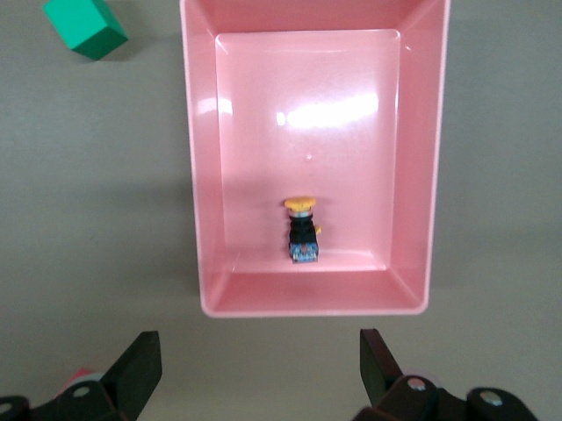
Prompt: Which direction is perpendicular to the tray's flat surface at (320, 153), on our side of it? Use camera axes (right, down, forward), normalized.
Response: x=-0.02, y=0.21, z=-0.98

